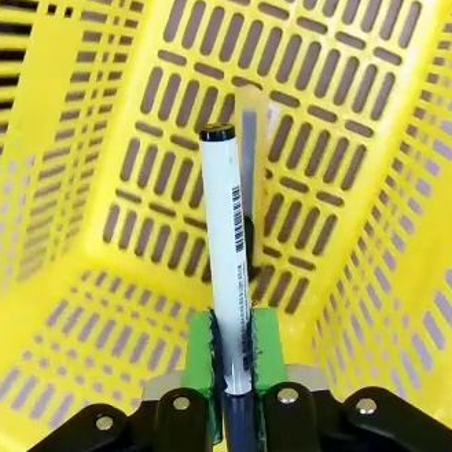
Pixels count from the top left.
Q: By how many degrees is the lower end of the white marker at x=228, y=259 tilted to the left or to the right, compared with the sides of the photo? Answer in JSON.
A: {"direction": "right", "degrees": 5}
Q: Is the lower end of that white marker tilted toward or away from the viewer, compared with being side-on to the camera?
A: Away.
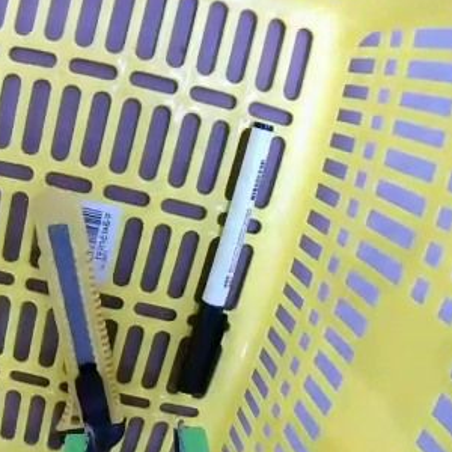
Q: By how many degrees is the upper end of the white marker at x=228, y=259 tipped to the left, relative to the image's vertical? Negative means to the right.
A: -15
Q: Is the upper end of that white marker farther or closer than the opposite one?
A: Closer.
